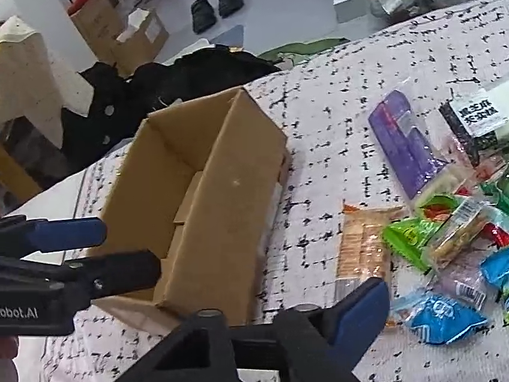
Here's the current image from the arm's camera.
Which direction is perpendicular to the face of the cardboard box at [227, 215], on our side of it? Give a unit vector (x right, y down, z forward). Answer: (0.69, -0.13, -0.71)
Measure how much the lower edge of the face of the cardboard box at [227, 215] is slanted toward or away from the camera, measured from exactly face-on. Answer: 8 deg toward the camera
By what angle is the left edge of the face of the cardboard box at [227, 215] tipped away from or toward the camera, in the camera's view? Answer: 41 deg toward the camera
